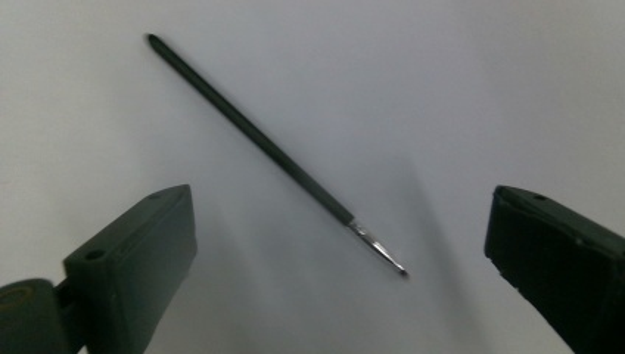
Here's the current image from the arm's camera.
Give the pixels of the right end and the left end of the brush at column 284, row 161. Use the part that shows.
column 408, row 275 and column 147, row 35
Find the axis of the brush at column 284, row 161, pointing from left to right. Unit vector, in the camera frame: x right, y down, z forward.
x=0.73, y=0.67, z=0.08
